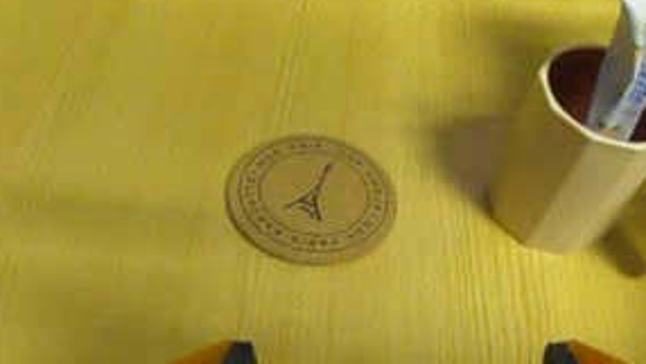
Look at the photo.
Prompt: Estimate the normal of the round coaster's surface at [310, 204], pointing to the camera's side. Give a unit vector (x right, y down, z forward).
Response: x=0.12, y=-0.55, z=-0.82

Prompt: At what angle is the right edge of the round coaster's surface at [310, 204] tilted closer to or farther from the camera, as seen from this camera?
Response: 7 deg farther.

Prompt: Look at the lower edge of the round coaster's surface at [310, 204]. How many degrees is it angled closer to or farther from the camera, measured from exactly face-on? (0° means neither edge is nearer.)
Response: 32 deg closer.

